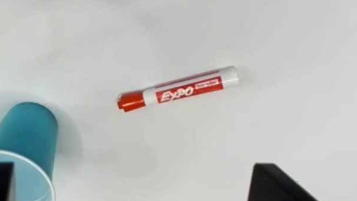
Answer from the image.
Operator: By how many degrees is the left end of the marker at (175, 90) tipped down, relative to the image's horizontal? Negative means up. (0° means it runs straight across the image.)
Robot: 14
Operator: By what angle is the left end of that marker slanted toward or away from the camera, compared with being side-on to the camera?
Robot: away by 4°
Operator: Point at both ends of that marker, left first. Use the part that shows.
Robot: (117, 104) and (237, 74)
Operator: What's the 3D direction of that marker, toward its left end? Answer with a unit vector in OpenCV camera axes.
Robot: (-0.97, 0.24, 0.06)
